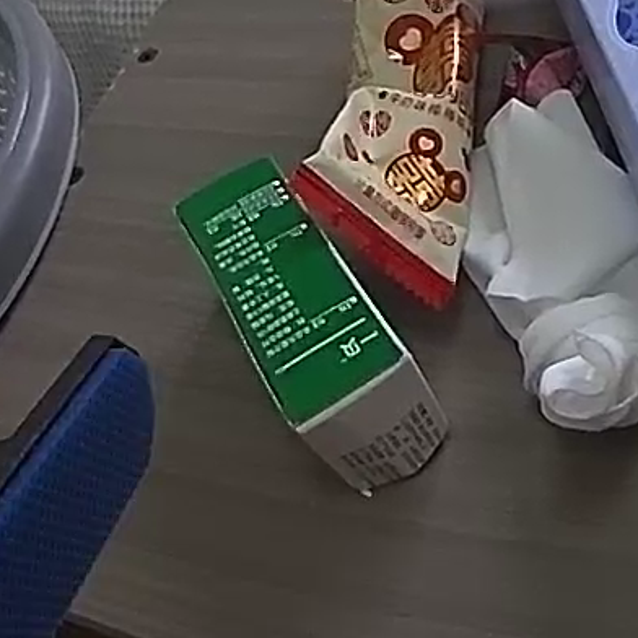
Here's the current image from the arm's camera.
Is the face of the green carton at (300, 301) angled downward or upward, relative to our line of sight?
upward

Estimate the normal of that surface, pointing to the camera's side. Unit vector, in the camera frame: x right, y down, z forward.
x=-0.32, y=-0.53, z=-0.78

